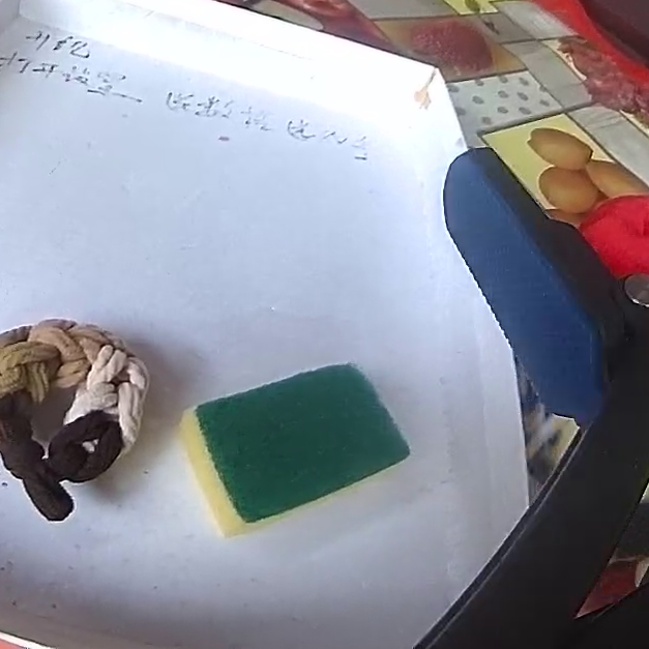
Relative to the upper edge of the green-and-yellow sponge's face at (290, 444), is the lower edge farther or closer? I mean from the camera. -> Closer
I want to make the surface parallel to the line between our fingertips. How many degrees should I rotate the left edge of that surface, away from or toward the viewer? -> Turn it away from the viewer by 12°
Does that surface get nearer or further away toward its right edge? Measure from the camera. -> Further away
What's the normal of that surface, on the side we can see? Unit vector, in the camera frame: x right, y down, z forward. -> [0.36, -0.53, -0.77]
